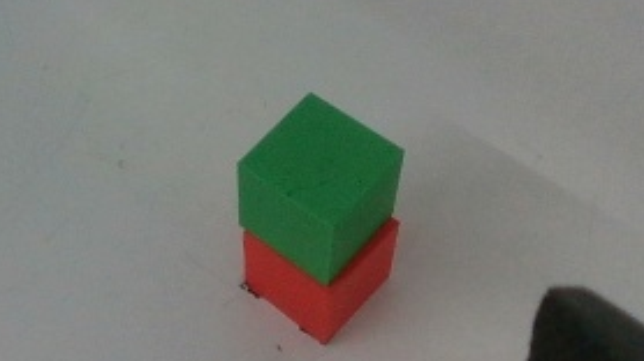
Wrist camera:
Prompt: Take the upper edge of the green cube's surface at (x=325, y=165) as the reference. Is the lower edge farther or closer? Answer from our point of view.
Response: closer

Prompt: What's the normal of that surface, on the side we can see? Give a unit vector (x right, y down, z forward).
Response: (-0.01, -0.44, -0.90)

